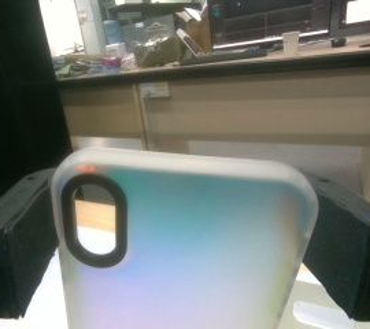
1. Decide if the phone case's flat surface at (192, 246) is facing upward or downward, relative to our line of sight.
down
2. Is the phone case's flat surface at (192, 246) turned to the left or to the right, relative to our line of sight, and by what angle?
4° right
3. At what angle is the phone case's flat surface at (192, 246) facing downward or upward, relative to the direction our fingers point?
4° down
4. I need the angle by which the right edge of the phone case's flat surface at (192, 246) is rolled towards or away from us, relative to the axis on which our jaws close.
4° towards
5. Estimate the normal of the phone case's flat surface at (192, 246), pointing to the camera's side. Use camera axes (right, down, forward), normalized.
[0.05, 0.37, -0.93]
